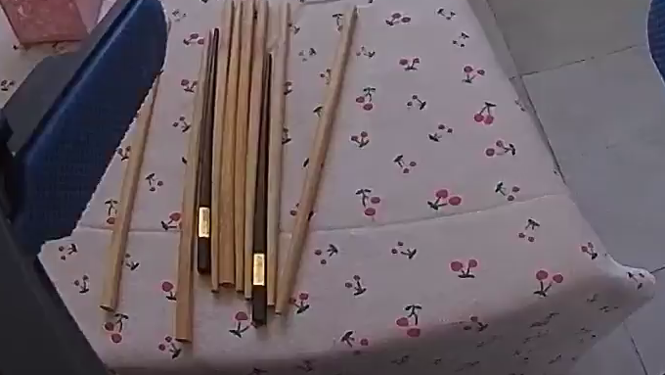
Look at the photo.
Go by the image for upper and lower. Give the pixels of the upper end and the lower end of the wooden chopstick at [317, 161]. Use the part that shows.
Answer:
[354, 5] and [280, 313]
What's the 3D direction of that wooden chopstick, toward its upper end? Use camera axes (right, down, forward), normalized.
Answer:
[0.18, -0.86, 0.48]
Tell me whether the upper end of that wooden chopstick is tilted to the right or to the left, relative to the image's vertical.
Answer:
right
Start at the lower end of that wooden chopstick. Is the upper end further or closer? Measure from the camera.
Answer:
further
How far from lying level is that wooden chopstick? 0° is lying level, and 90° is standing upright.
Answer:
1 degree
